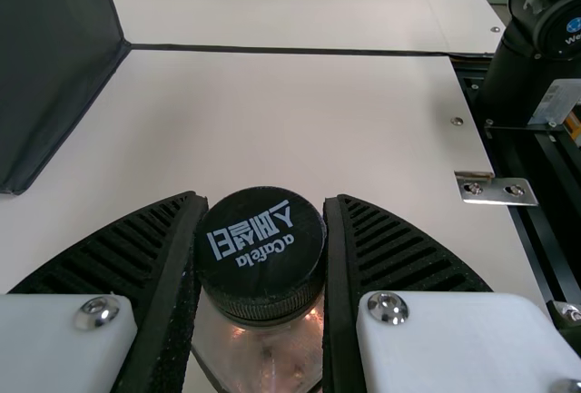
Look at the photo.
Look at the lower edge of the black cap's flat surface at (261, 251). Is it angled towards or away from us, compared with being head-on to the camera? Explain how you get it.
Normal (right, down, forward): (-0.04, -0.57, -0.82)
Result: towards us
